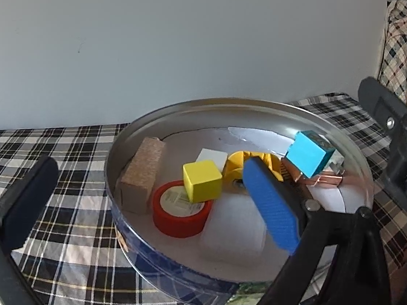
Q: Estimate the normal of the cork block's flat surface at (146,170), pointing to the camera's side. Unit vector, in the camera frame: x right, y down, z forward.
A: [0.26, -0.77, -0.59]
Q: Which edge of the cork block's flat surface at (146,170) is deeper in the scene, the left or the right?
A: The right edge
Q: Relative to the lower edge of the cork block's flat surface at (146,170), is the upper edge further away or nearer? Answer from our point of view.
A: Further away
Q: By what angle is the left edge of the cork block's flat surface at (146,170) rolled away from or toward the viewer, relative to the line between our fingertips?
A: 7° toward the viewer
